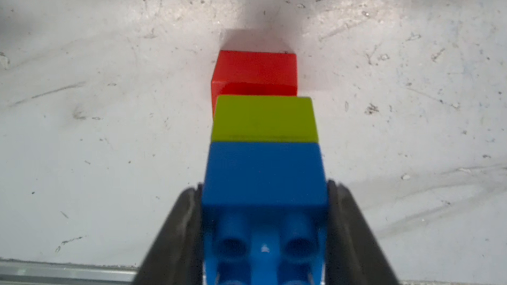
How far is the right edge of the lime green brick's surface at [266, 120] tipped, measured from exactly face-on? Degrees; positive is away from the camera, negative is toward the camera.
1

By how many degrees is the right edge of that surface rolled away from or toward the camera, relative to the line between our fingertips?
1 degree away

